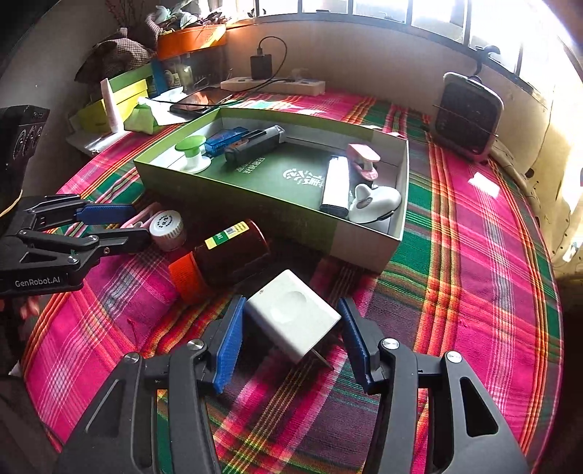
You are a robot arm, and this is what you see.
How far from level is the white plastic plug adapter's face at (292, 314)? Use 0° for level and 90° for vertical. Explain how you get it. Normal (right, down, forward): (0.00, -0.61, -0.79)
Up: (0.00, -0.64, -0.77)
Result: 2 deg
